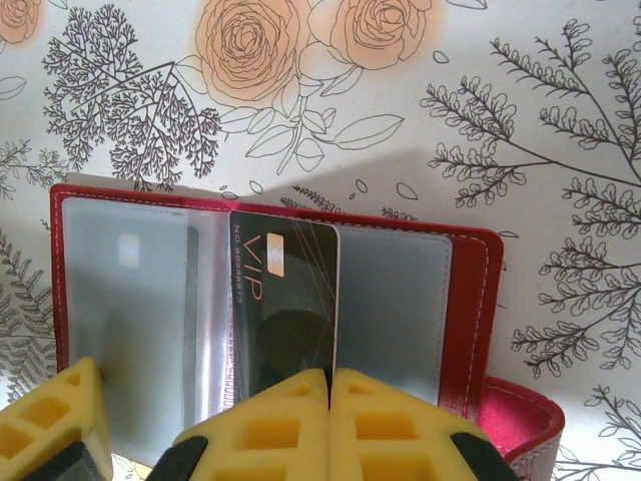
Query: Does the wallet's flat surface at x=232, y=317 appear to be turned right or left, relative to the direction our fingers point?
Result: Left
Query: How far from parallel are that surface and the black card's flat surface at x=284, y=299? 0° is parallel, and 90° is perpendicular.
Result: 21 degrees
